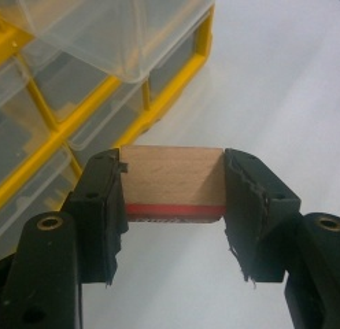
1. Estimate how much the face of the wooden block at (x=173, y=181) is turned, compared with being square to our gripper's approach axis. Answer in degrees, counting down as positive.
-32
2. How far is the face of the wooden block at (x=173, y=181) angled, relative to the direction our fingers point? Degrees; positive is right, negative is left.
1
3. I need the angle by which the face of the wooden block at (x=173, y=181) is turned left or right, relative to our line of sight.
Right by 6 deg
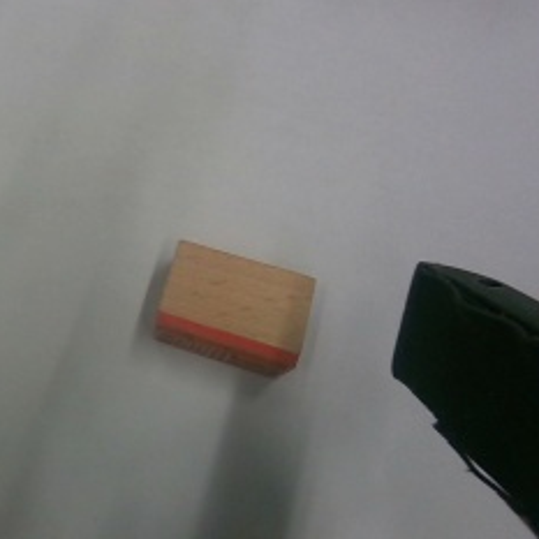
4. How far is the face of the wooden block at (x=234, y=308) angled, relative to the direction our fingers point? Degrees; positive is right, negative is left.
-5
